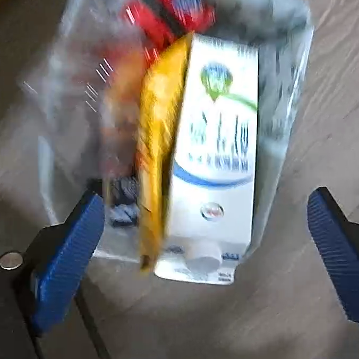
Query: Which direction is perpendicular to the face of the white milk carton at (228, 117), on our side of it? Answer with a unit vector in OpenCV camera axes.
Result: (0.10, -0.22, -0.97)
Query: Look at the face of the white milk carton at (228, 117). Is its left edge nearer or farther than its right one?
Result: Nearer.
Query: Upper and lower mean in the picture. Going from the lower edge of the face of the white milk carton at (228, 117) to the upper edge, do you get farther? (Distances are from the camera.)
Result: Yes.
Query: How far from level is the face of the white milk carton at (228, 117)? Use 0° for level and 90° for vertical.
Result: 27 degrees.
